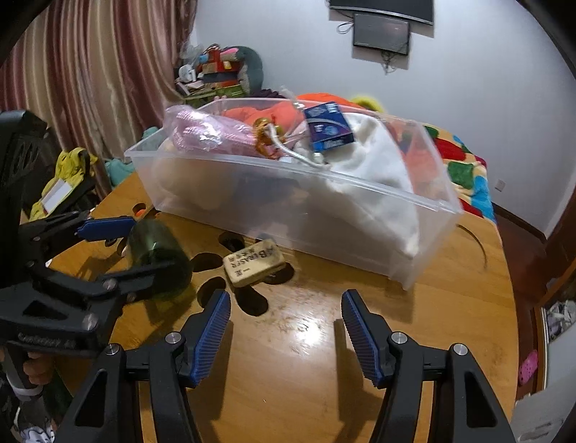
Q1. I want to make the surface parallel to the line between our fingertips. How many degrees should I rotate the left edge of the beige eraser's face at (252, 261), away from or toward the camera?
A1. turn it 1° toward the camera

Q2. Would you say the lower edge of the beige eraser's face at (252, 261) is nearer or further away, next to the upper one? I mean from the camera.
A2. nearer

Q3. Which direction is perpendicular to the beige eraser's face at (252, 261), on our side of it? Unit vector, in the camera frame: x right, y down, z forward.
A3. (0.00, -0.72, -0.70)

